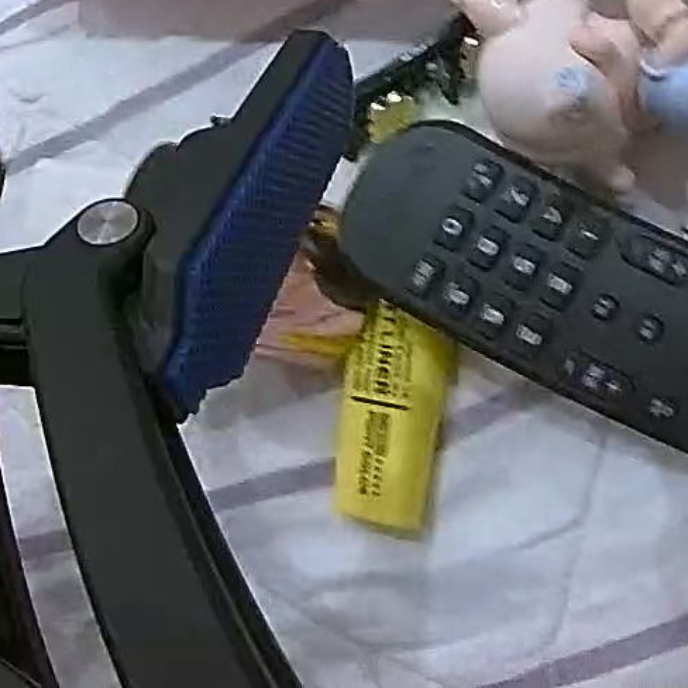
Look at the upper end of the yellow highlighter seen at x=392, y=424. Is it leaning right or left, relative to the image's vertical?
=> right
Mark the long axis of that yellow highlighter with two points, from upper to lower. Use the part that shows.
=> x=411, y=313 and x=375, y=533
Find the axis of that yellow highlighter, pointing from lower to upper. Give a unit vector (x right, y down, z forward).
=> (0.21, -0.98, -0.03)
